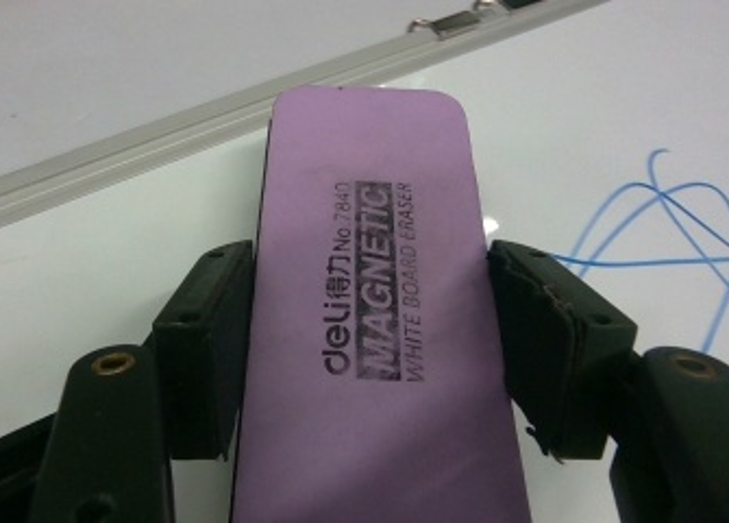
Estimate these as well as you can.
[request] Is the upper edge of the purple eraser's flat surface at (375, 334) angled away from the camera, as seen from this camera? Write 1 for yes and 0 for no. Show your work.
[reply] Normal (right, down, forward): (0.11, -0.44, -0.89)
Result: 1
